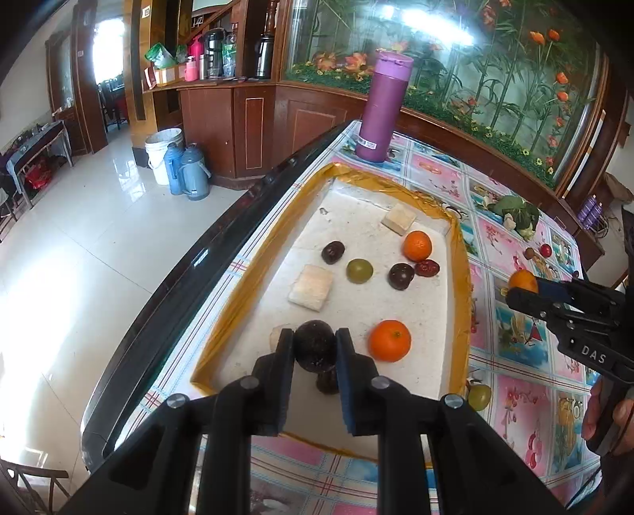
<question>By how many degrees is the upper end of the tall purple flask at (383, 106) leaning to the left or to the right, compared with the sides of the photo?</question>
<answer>17° right.</answer>
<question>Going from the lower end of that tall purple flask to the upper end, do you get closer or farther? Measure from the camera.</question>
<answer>Closer.</answer>
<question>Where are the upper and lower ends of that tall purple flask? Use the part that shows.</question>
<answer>(399, 53) and (367, 160)</answer>
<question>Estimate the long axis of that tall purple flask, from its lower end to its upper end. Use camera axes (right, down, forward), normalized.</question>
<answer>x=0.17, y=-0.65, z=-0.74</answer>
